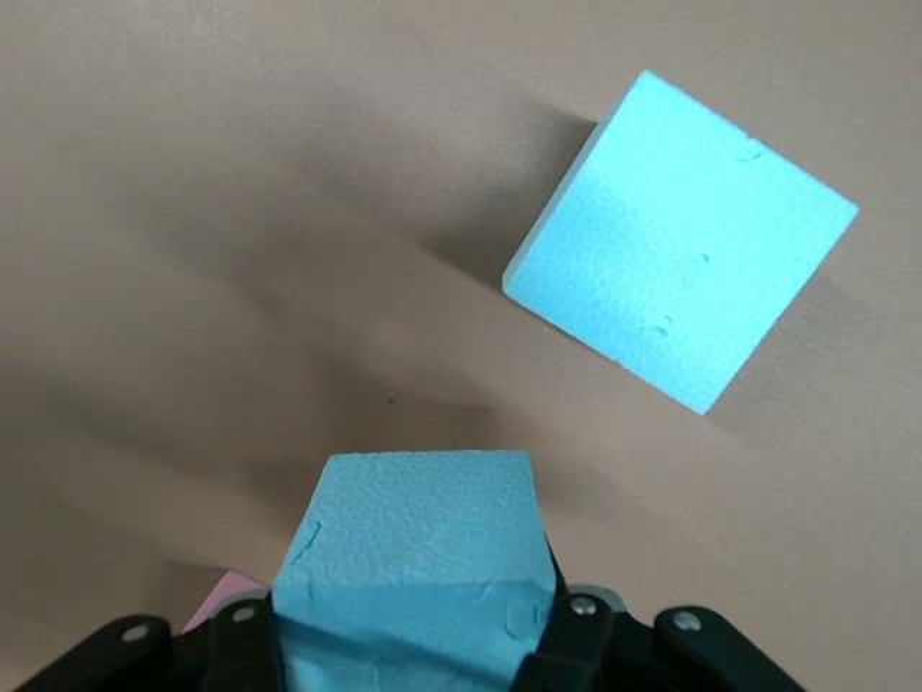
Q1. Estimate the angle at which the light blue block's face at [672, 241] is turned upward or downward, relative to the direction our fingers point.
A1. down by 6 degrees

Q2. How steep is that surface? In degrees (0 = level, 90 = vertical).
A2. 1 degree

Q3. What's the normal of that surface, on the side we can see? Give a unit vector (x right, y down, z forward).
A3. [-0.07, 0.21, -0.97]

